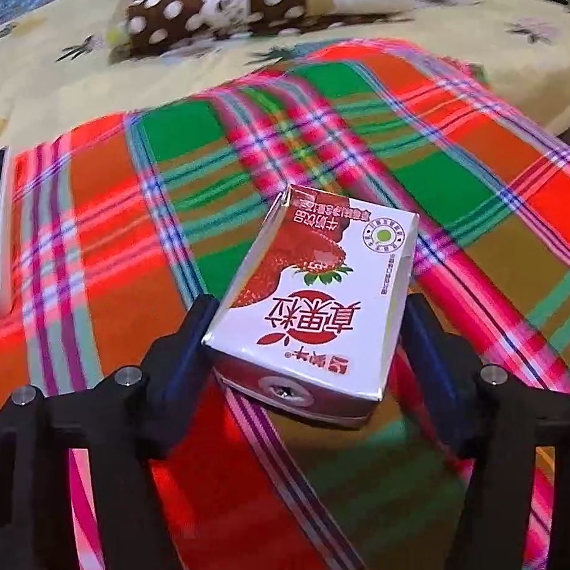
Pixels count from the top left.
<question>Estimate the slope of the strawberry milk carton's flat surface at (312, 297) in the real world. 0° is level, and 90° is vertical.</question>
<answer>6 degrees</answer>
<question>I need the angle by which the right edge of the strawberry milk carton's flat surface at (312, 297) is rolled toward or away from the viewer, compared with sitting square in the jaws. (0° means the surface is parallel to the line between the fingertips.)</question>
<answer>away from the viewer by 1 degree</answer>
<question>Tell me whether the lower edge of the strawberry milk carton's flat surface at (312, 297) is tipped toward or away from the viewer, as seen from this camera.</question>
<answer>toward the viewer</answer>
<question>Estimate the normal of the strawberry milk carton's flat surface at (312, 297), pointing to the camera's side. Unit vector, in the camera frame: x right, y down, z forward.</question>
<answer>x=-0.02, y=-0.59, z=-0.81</answer>
